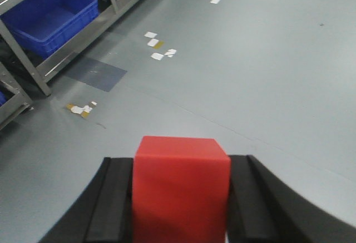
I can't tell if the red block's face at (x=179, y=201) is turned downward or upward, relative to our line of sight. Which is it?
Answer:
downward
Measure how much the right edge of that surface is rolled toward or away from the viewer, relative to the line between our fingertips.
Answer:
away from the viewer by 7°
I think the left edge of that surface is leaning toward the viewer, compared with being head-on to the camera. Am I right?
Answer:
yes
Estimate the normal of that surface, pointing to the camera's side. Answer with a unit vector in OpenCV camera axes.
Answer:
(0.13, 0.25, -0.96)
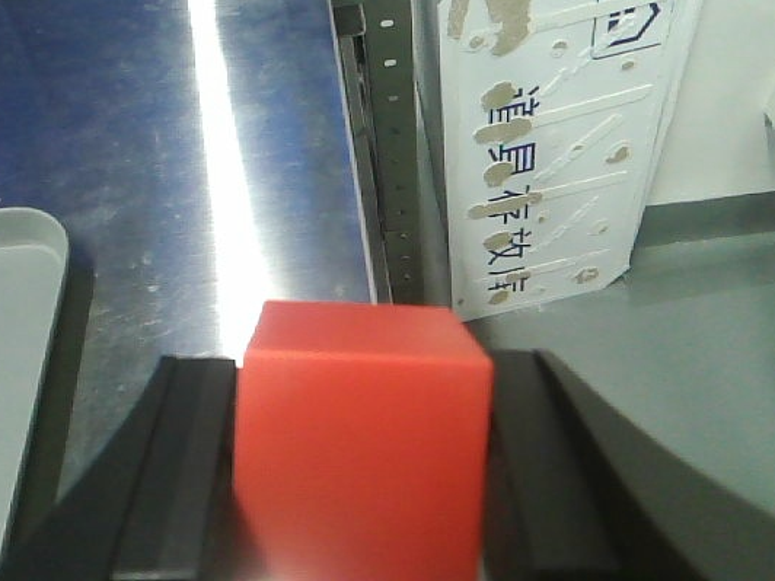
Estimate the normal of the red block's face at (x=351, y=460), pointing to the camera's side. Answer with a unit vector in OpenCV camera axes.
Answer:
(0.11, 0.22, -0.97)
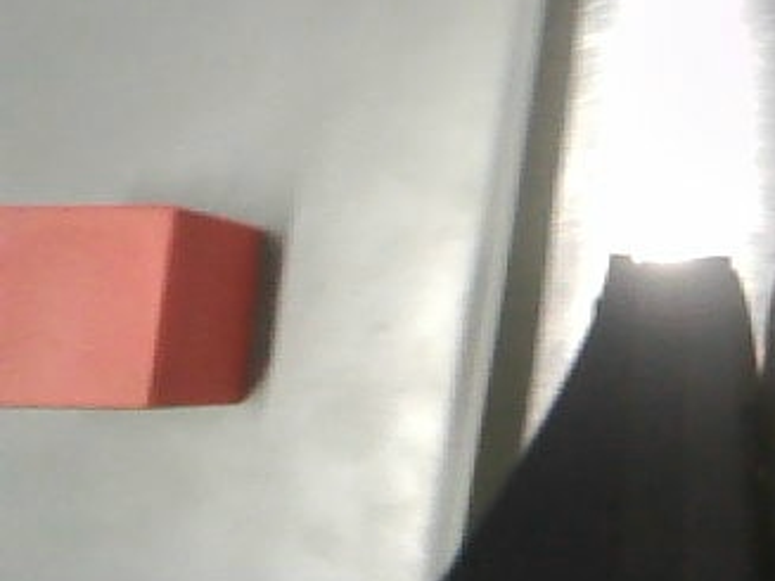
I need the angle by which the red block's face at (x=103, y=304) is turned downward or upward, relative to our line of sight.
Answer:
upward by 3°
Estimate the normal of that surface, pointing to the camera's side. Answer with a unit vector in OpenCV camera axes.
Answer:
(-0.11, -0.05, -0.99)
